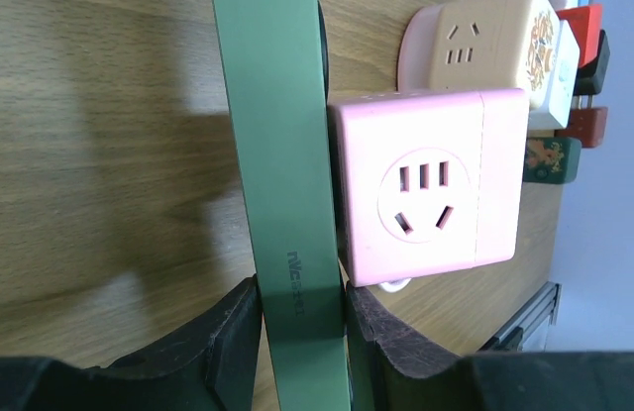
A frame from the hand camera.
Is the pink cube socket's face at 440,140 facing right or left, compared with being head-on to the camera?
right
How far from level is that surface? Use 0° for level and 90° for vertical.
38°
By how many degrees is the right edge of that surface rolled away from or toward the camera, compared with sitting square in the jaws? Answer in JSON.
{"direction": "away", "degrees": 9}
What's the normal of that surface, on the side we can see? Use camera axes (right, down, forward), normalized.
[0.14, 0.24, -0.96]
